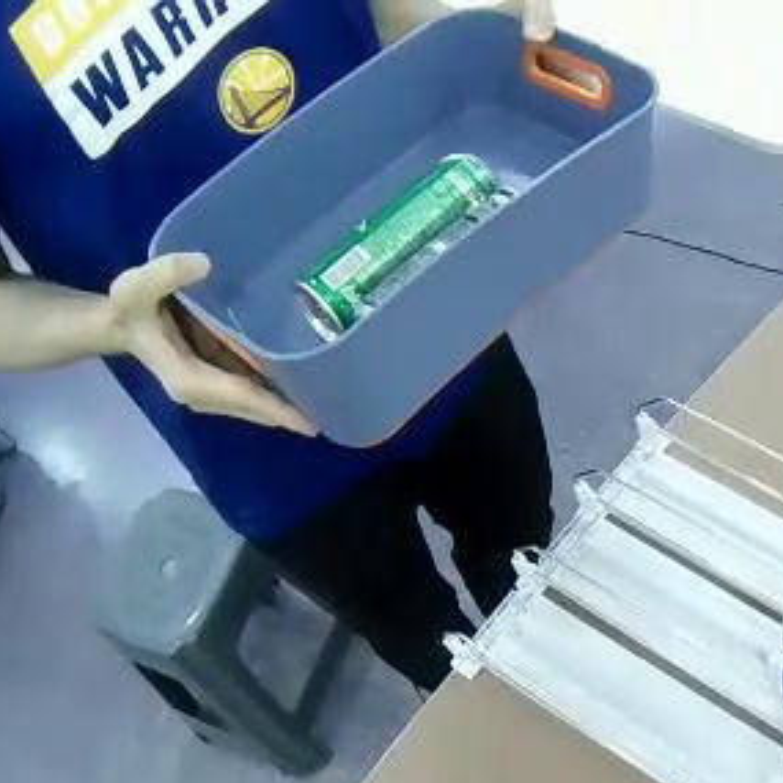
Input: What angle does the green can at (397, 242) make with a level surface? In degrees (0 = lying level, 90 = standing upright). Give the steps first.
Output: Ends: left (310, 321); right (489, 167)
Axis, right to left (right, down, forward): x=-0.72, y=0.68, z=-0.14
Up: x=-0.35, y=-0.62, z=-0.70
Result: 4°.
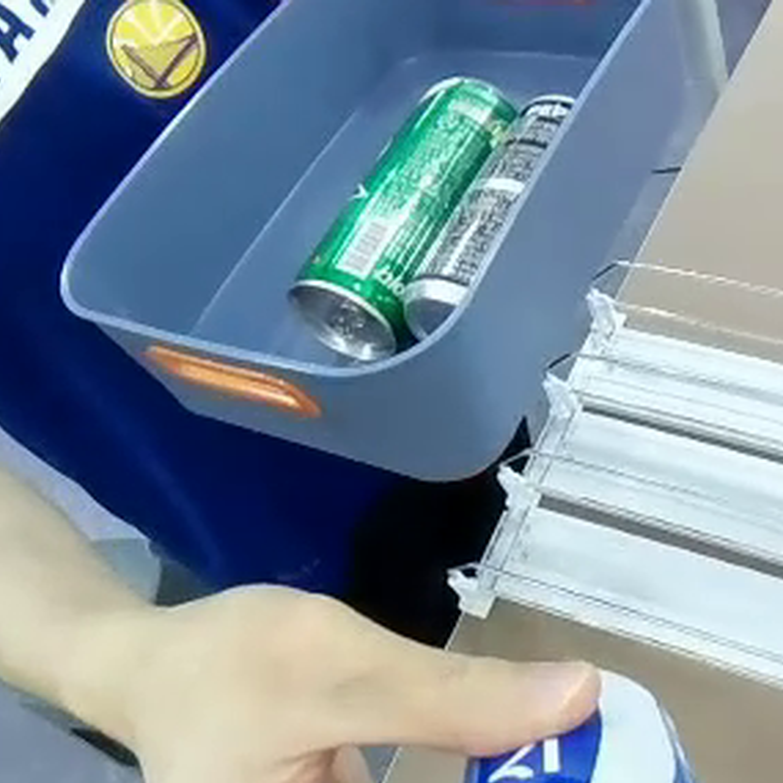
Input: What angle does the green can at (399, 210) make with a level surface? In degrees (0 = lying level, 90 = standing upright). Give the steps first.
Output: Ends: upper (483, 81); lower (322, 342)
Axis, lower to upper (right, down, forward): x=0.44, y=-0.85, z=0.30
Up: x=-0.38, y=-0.53, z=-0.76
Result: 3°.
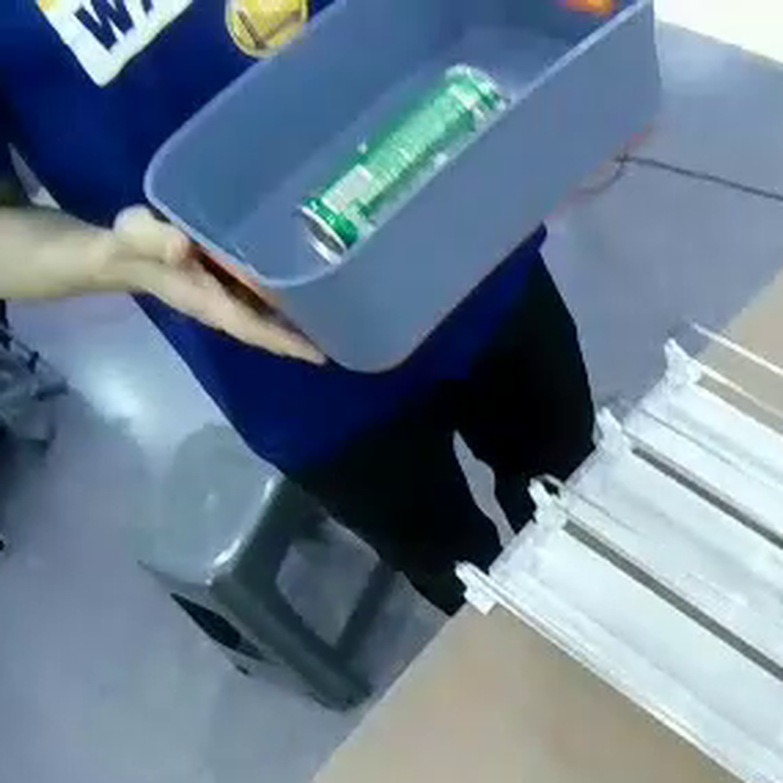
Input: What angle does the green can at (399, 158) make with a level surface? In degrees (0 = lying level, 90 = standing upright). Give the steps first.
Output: Ends: right (492, 79); left (310, 241)
Axis, left to right (right, down, forward): x=0.69, y=-0.72, z=0.09
Up: x=-0.40, y=-0.58, z=-0.71
Result: 4°.
